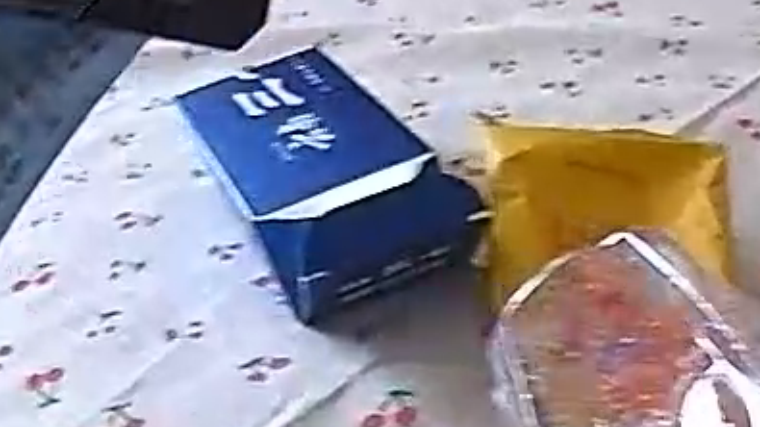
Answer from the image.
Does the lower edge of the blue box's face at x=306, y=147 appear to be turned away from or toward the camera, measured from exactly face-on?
Toward.
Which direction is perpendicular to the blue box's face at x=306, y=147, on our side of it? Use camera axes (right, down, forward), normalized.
x=-0.18, y=-0.84, z=-0.51
